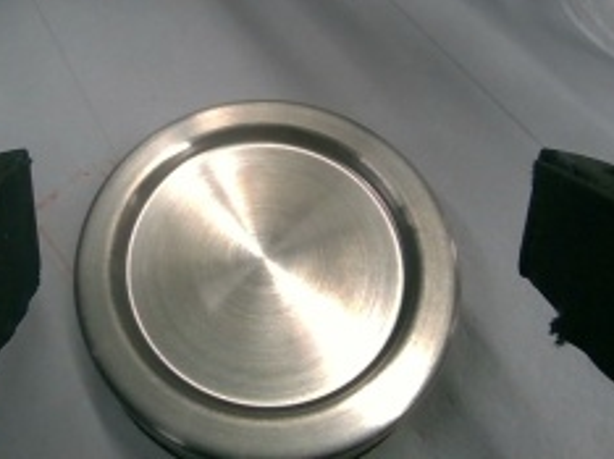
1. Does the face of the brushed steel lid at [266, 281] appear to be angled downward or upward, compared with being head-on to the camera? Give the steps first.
Normal (right, down, forward): [0.08, -0.41, -0.91]
Result: Up.
